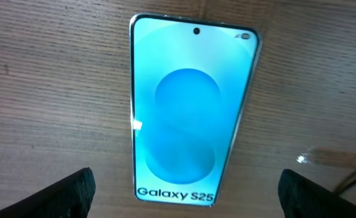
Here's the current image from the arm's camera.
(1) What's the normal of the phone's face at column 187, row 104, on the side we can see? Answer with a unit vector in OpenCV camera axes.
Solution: x=-0.06, y=0.47, z=-0.88
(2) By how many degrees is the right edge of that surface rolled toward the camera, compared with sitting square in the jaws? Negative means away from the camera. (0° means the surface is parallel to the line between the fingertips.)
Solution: 1
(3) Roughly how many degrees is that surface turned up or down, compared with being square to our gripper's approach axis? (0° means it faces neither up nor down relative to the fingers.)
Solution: down by 2°
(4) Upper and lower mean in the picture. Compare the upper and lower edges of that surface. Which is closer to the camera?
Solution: upper
